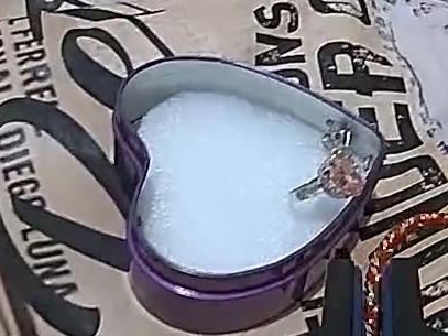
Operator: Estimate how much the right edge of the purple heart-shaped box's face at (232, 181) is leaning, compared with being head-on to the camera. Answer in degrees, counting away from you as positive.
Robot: 1
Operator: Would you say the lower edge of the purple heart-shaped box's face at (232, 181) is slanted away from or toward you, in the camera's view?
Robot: toward me
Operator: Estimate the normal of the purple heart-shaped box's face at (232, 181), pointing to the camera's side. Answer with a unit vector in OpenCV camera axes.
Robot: [0.00, -0.65, -0.76]
